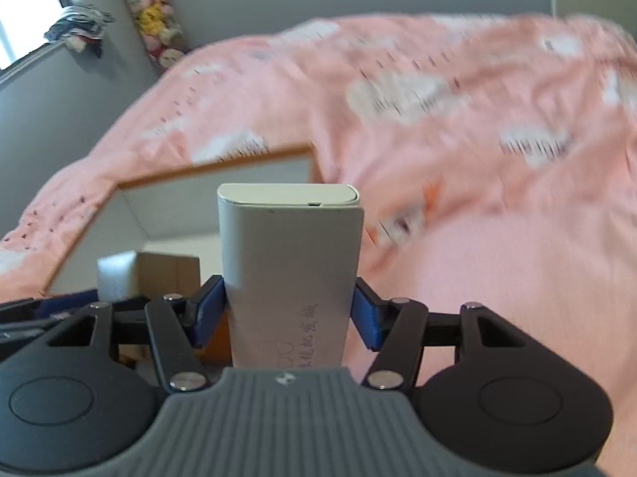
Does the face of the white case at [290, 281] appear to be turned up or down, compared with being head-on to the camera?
down

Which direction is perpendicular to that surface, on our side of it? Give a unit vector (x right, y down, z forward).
[0.08, 0.31, -0.95]

